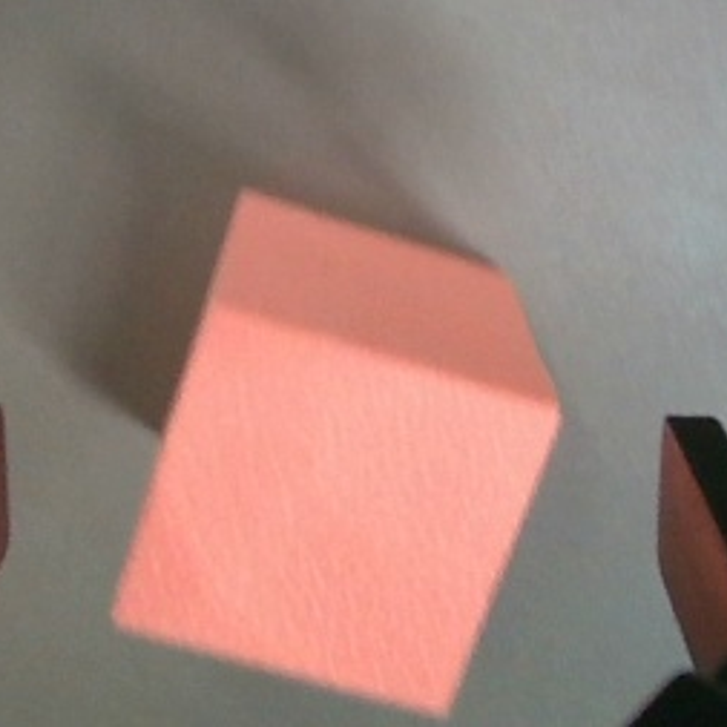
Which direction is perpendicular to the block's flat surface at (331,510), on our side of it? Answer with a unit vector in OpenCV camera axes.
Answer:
(0.02, 0.40, -0.92)
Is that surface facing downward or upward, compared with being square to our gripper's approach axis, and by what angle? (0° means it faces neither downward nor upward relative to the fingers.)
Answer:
down by 3 deg
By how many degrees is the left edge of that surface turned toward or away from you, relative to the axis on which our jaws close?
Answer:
toward by 3 deg
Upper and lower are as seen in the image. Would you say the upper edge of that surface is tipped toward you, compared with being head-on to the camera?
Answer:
yep
